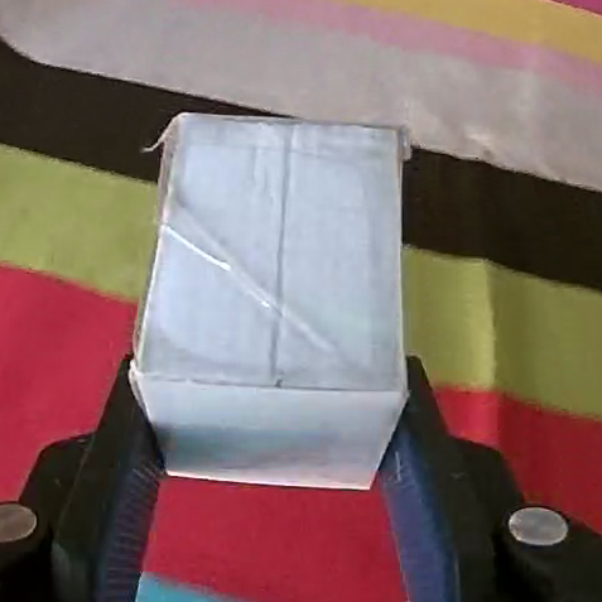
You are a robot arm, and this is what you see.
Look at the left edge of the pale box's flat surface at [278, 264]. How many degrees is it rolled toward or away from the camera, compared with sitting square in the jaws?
away by 1 degree
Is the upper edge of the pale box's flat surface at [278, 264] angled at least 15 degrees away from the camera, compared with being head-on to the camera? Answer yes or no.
yes
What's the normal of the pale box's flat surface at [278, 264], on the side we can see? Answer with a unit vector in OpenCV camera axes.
x=0.03, y=-0.47, z=-0.88
